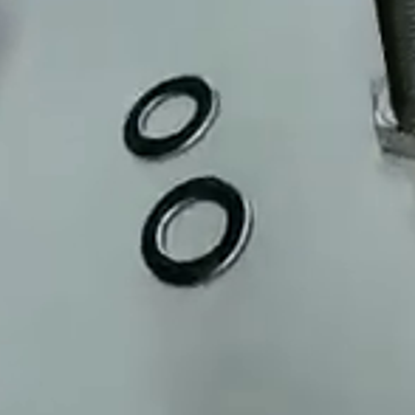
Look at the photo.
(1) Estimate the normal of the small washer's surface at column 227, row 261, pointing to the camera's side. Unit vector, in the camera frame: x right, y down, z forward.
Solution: [-0.39, -0.53, -0.75]
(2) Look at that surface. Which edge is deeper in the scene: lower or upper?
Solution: the upper edge
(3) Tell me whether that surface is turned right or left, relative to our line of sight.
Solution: left
